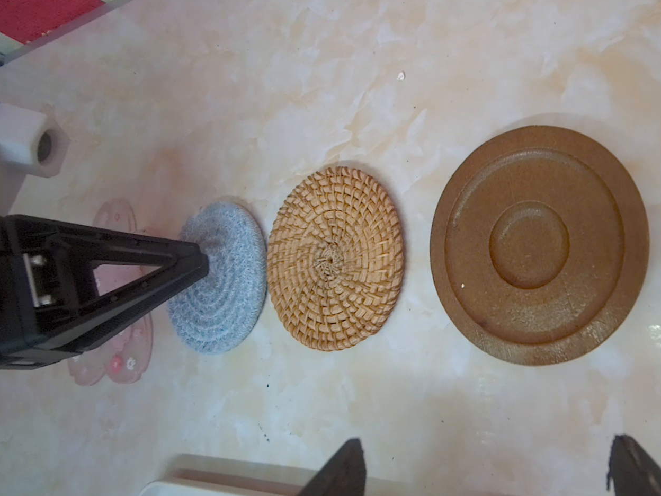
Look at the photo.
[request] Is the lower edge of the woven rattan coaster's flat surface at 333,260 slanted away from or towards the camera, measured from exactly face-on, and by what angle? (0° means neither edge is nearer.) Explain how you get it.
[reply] Normal (right, down, forward): (-0.69, -0.10, -0.72)
Result: towards by 6°
